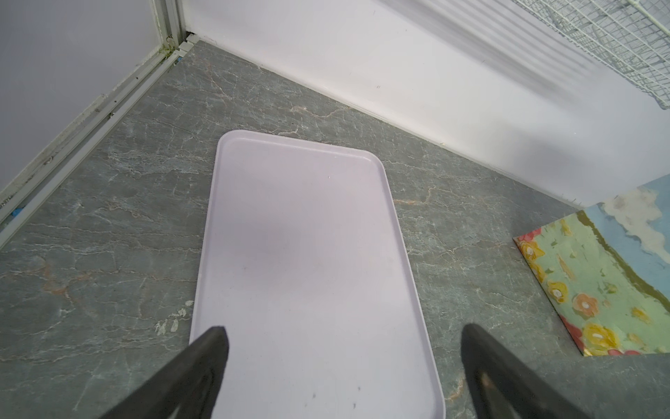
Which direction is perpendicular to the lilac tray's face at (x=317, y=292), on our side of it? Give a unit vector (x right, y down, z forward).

x=0.33, y=-0.48, z=-0.81

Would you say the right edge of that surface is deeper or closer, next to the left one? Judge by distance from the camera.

Deeper.

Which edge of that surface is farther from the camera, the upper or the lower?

Upper.

